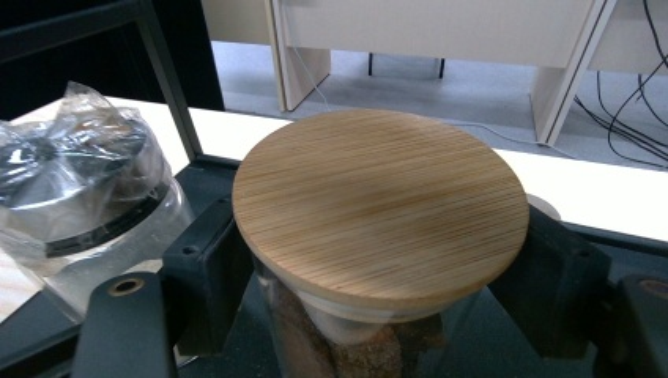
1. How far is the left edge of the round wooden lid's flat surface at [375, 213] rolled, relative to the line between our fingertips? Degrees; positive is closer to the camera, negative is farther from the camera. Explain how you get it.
Normal (right, down, forward): (0.01, -0.72, -0.69)
Line between the fingertips: (1.00, 0.01, 0.01)
Result: 0
